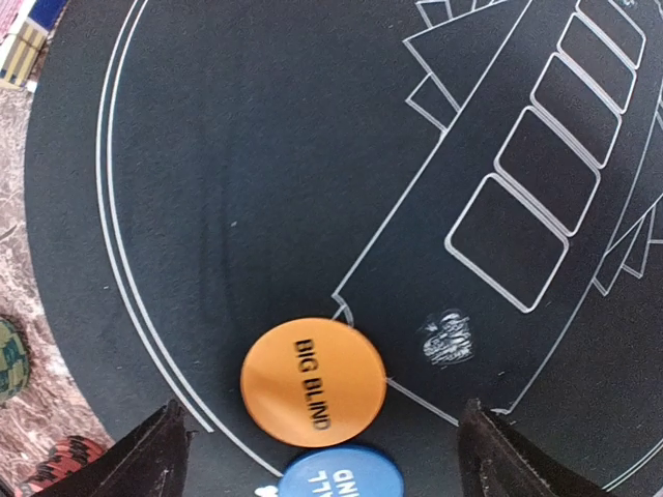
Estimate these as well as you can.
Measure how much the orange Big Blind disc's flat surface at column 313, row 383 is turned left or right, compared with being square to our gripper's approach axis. 0°
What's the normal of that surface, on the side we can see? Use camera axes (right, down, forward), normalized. (0.01, 0.01, -1.00)
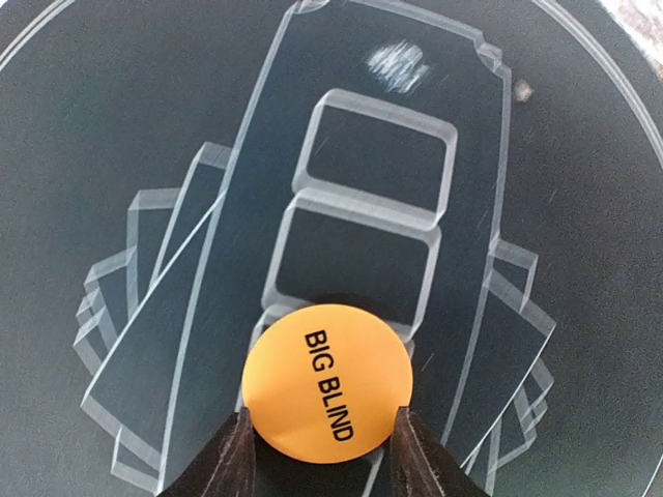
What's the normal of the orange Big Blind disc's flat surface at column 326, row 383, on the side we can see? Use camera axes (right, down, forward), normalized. (0.08, -0.09, -0.99)
